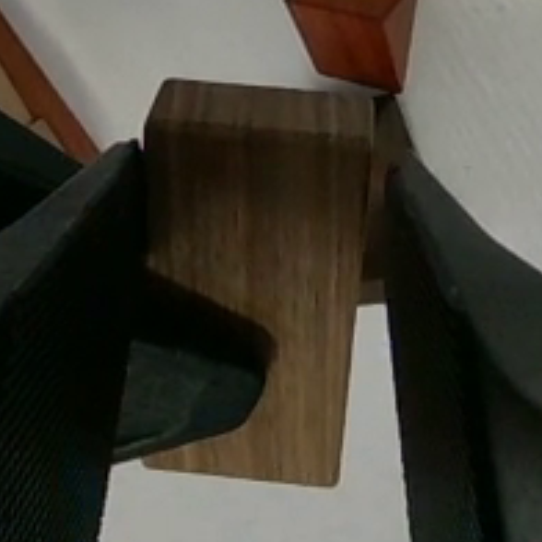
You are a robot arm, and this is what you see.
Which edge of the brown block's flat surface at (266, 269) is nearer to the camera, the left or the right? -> right
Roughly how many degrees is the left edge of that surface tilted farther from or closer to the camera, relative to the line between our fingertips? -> farther by 4 degrees
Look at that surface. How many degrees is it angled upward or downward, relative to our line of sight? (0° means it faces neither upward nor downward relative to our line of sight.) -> down by 35 degrees
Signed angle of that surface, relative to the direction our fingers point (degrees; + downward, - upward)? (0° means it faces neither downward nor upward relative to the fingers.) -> -28
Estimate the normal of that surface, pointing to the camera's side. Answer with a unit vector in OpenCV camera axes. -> (-0.11, 0.57, -0.81)
